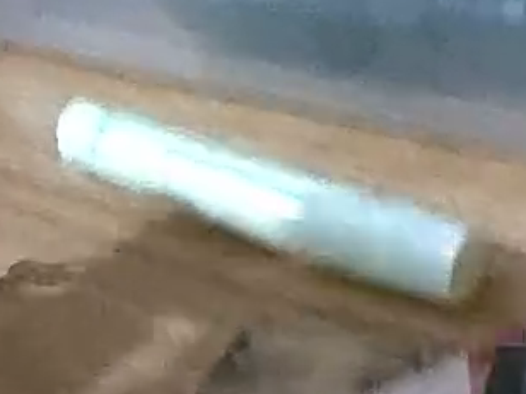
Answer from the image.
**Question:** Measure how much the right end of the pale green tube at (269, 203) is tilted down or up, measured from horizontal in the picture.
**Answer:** Down by 20°

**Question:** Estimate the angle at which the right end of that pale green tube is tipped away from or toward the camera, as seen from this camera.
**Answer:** Toward by 37°

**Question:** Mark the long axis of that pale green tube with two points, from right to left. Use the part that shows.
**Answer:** (485, 277) and (55, 124)

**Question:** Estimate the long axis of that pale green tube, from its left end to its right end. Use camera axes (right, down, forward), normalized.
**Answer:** [0.77, 0.27, -0.58]

